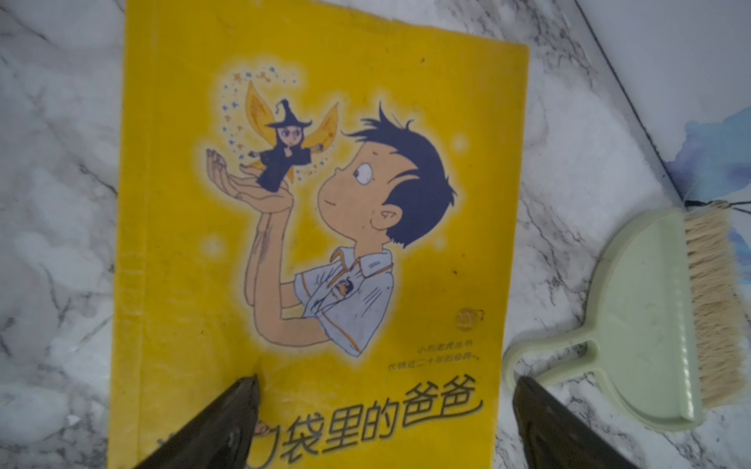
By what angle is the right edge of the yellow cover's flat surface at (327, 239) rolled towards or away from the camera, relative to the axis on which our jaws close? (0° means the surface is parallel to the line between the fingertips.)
Away from the camera by 13 deg
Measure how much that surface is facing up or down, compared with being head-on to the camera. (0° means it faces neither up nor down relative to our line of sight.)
Down by 3 deg
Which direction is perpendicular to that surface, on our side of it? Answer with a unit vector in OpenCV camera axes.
(0.21, 0.04, -0.98)
